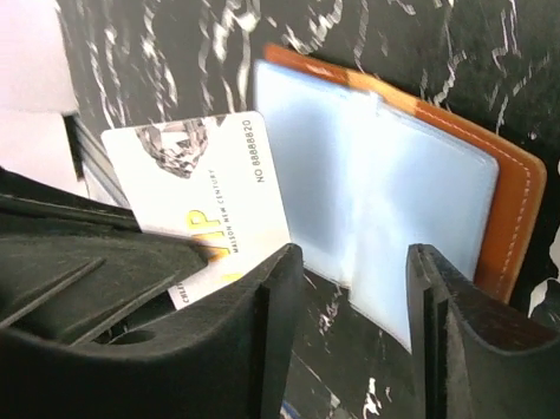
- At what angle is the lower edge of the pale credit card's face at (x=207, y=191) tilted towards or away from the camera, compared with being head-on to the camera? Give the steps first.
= Normal (right, down, forward): (-0.02, 0.51, -0.86)
Result: Away by 29°.
